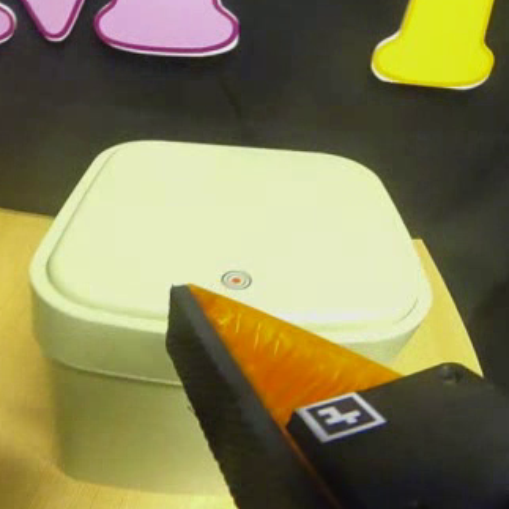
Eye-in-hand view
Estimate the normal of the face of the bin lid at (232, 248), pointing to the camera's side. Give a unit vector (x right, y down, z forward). [0.18, -0.75, -0.64]
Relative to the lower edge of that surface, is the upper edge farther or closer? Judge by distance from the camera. Farther.
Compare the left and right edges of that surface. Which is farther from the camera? Right.
